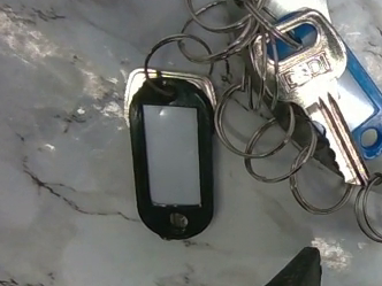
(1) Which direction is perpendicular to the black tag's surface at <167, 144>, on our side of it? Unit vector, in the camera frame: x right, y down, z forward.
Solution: (-0.08, 0.28, -0.96)
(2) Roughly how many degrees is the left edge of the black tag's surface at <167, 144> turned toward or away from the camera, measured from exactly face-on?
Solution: away from the camera by 7°
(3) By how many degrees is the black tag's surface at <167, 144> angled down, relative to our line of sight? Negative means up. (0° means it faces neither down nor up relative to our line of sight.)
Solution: 17
